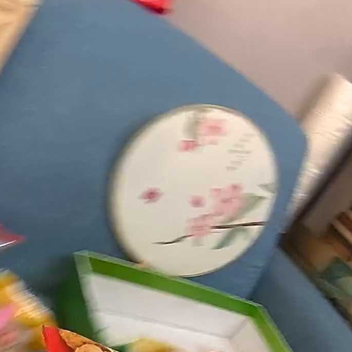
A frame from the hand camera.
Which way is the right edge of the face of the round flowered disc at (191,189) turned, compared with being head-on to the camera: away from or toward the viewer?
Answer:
Away
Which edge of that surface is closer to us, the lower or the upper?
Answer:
Upper
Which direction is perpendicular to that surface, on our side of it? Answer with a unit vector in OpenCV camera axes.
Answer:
[0.41, 0.27, -0.87]
